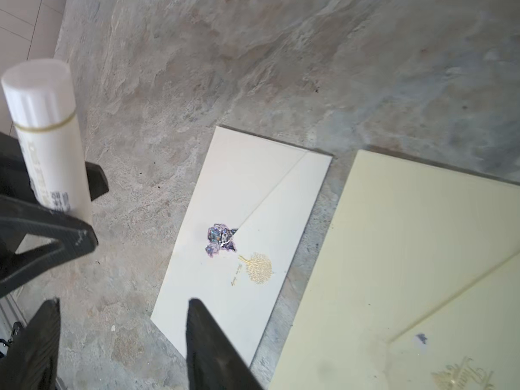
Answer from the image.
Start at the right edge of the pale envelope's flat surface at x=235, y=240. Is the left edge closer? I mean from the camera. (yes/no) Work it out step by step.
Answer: Normal (right, down, forward): x=-0.40, y=-0.08, z=-0.91
Result: no
